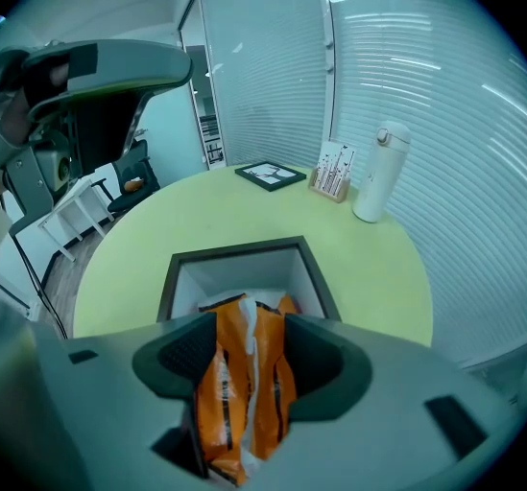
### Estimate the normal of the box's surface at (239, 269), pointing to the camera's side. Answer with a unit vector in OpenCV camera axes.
(0.18, 0.54, -0.82)

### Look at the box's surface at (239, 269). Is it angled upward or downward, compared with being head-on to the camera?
Down.

